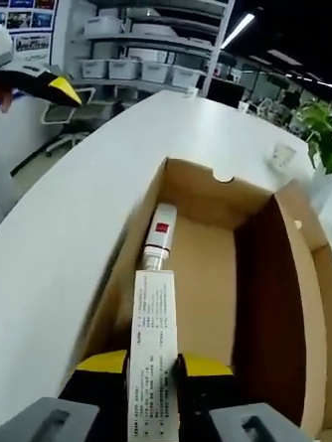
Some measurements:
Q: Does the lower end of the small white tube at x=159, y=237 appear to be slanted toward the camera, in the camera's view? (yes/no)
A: Yes.
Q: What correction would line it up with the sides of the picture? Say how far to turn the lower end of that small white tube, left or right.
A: Turn it 15° right.
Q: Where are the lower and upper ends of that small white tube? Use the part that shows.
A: x=150, y=270 and x=168, y=204
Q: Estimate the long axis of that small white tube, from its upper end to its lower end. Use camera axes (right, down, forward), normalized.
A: [-0.18, 0.70, -0.69]
